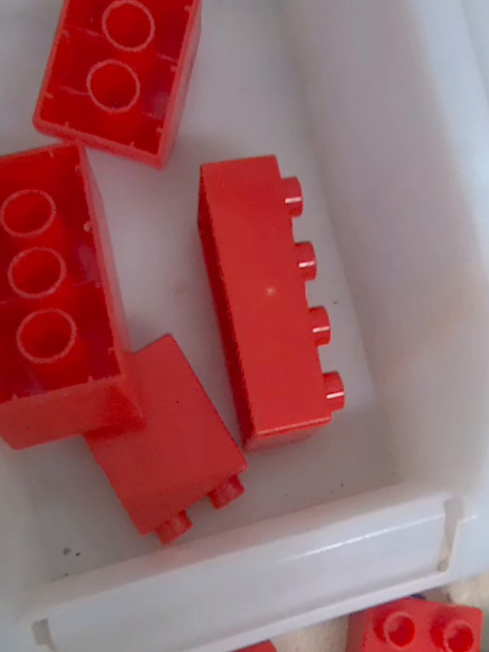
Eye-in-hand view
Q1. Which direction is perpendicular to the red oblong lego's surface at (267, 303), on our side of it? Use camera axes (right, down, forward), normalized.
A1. (0.08, -0.29, -0.95)

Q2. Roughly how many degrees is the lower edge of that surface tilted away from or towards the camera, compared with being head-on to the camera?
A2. 19° towards.

